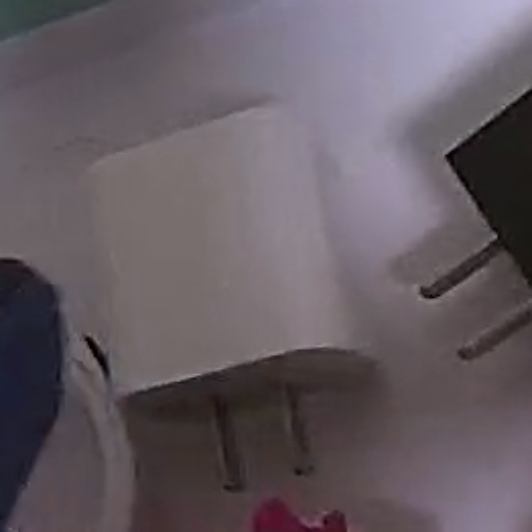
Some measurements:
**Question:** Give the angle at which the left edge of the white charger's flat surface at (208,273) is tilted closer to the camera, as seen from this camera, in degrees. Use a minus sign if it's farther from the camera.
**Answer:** -25

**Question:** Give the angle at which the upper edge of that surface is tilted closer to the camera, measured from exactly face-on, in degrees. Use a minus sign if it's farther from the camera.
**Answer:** -17

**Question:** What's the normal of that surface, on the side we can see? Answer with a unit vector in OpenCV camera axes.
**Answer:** x=-0.37, y=-0.27, z=-0.89

